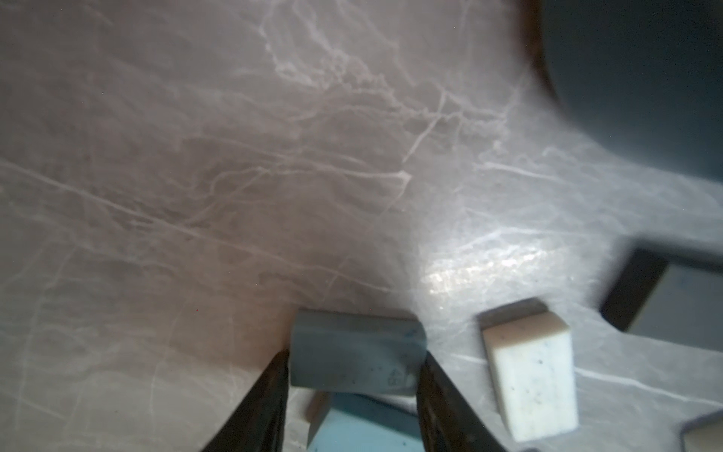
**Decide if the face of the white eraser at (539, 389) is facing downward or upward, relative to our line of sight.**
Down.

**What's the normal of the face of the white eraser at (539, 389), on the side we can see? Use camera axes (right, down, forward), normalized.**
[0.01, 0.34, -0.94]

